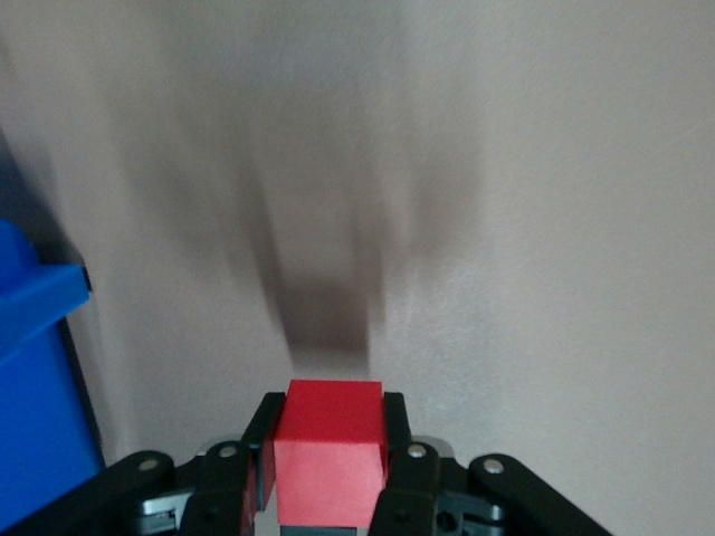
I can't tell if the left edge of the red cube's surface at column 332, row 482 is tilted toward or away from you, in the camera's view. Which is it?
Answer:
away from me
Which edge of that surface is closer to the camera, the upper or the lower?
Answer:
the upper edge
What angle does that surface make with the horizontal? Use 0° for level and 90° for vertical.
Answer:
9°
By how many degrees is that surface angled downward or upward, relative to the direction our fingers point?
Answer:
6° downward
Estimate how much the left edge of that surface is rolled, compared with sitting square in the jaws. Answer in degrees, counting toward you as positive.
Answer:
-4
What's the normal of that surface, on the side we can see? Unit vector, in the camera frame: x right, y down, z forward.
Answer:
[-0.09, 0.18, -0.98]
